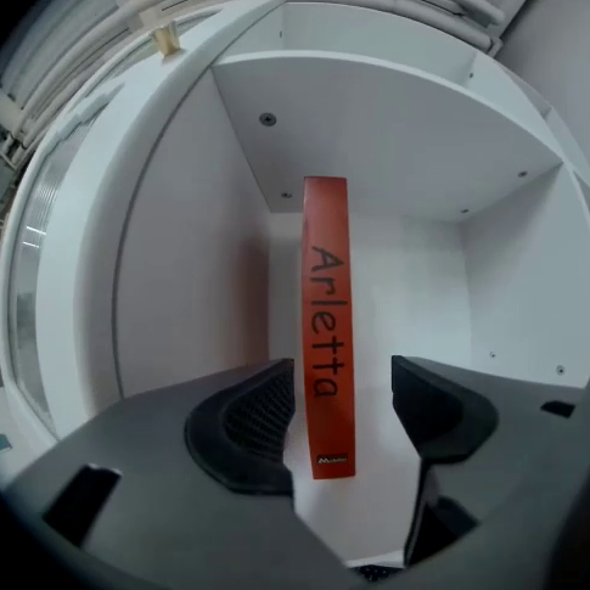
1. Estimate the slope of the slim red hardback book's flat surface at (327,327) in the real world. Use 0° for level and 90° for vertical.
90 degrees
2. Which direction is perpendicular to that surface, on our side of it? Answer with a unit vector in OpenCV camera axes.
x=-0.14, y=-0.06, z=-0.99
